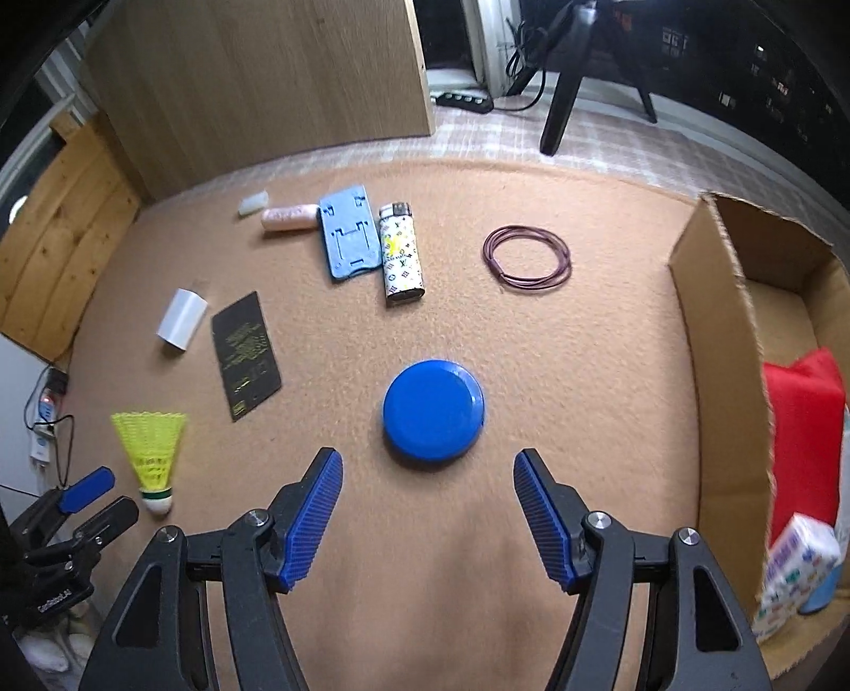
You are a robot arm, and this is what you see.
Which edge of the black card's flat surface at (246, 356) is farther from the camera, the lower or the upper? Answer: Upper
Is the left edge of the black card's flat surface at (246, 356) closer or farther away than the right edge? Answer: Farther away
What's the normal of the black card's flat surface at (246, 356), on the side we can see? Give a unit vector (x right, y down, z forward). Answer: x=-0.21, y=-0.40, z=-0.89
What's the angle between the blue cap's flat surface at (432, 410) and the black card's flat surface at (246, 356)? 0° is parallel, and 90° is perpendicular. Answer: 1°
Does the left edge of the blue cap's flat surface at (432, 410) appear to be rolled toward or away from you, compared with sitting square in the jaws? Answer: Away
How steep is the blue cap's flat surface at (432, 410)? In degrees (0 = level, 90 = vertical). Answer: 2°
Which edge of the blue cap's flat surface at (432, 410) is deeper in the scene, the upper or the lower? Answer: Upper
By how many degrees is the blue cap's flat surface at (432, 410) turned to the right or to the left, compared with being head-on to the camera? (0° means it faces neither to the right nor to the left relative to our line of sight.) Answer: 11° left
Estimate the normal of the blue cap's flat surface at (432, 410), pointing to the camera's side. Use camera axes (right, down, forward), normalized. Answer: x=-0.21, y=-0.38, z=-0.90
